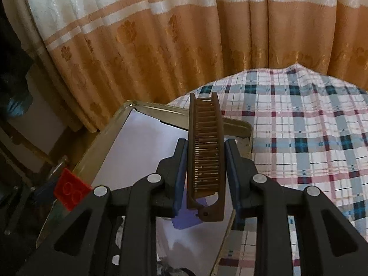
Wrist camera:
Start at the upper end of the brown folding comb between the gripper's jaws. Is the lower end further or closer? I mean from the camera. Closer.
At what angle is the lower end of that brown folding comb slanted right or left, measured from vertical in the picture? 1 deg left.
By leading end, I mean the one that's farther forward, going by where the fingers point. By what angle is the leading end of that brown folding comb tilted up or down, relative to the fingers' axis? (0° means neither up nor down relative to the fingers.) 35 deg up.
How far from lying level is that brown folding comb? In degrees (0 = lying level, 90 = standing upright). 4 deg.
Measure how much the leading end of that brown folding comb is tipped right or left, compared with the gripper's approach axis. 1 deg right.
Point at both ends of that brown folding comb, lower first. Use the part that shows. <205, 221> and <206, 92>
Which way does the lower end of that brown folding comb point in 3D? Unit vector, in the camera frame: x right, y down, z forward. [-0.08, 0.88, -0.46]
